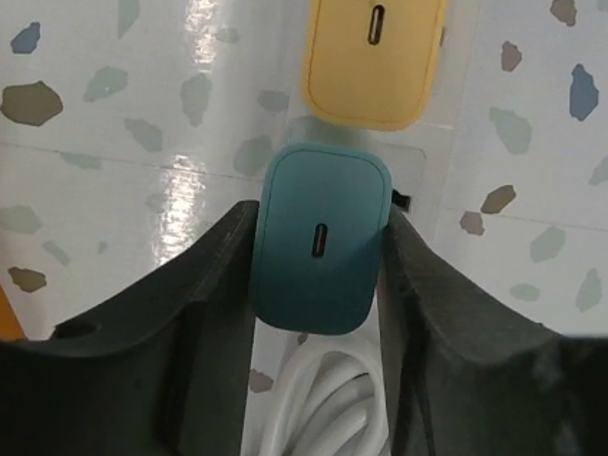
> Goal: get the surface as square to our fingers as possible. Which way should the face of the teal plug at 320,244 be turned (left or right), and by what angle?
turn it 3° left
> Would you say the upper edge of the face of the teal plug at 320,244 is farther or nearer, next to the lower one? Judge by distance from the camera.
nearer
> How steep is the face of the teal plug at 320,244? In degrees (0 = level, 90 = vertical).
5°
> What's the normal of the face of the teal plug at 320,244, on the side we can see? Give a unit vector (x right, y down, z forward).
[-0.03, 0.28, -0.96]
